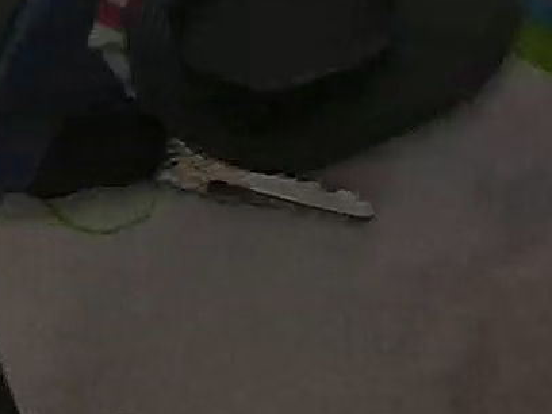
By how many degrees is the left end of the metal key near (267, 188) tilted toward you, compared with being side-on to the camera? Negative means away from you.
-2

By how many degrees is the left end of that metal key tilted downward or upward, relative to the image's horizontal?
Up by 11°

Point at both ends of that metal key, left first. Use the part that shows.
(160, 163) and (375, 206)

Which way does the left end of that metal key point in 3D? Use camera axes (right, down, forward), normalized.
(-0.98, -0.20, 0.02)

